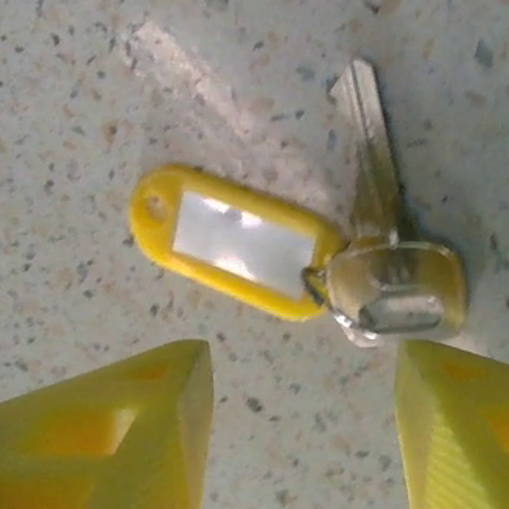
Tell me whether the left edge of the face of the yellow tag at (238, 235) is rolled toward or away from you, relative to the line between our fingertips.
Away from me.
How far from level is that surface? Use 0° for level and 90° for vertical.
1 deg.
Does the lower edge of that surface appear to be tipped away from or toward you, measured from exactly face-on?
Away from me.
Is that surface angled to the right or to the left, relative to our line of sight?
To the left.
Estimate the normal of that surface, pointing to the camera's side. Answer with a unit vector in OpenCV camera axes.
(-0.43, 0.40, -0.81)
